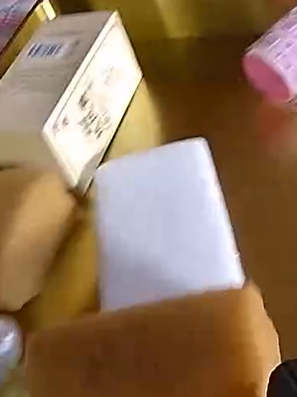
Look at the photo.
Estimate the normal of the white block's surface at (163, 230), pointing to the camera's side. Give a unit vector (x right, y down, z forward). x=-0.24, y=-0.62, z=-0.75
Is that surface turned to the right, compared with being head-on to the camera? no
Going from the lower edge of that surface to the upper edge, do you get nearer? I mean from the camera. no
